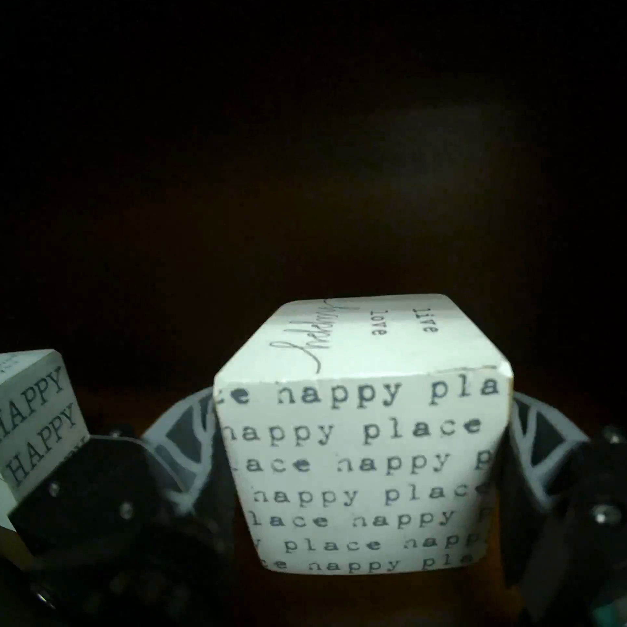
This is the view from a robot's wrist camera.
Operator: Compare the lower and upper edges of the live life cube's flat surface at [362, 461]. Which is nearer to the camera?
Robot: Upper
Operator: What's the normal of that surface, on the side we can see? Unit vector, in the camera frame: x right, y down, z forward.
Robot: x=-0.17, y=0.24, z=-0.96
